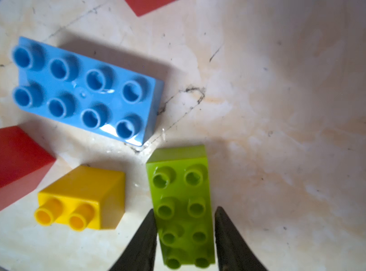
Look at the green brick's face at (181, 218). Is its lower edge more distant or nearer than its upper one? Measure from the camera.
More distant
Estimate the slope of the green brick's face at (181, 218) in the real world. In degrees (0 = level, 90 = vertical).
4°
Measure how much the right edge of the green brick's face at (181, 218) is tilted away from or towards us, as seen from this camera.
Towards by 5°
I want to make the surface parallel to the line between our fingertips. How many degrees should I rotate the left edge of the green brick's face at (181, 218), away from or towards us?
Turn it towards us by 3°
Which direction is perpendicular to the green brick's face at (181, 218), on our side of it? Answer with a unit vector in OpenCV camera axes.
(-0.06, 0.19, -0.98)
